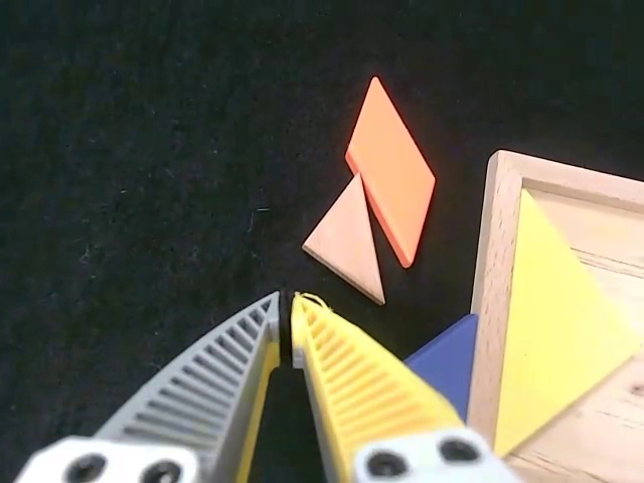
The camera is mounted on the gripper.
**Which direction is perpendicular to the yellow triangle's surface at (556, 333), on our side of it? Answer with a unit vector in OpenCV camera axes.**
x=0.11, y=-0.26, z=-0.96

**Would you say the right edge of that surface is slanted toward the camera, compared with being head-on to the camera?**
No.

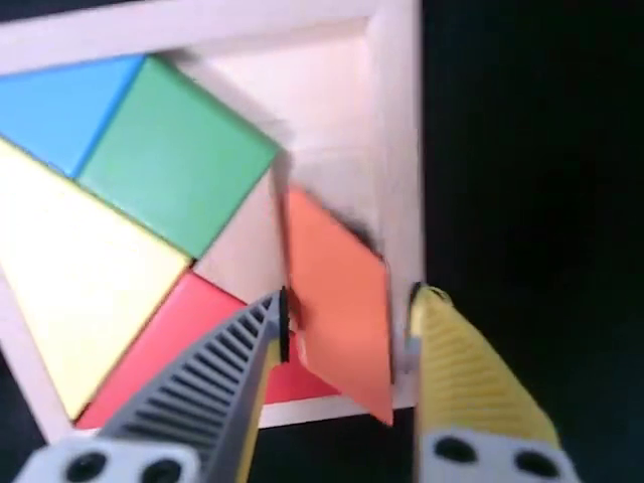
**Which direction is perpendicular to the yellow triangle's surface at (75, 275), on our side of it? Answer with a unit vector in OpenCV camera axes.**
x=0.04, y=0.38, z=-0.93

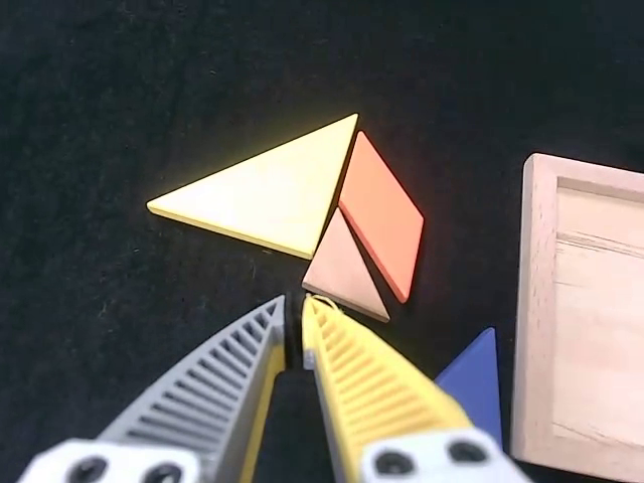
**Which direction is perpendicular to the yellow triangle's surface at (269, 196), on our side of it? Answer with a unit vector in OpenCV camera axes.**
x=0.04, y=-0.37, z=-0.93

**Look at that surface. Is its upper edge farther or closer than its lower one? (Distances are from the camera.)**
Farther.

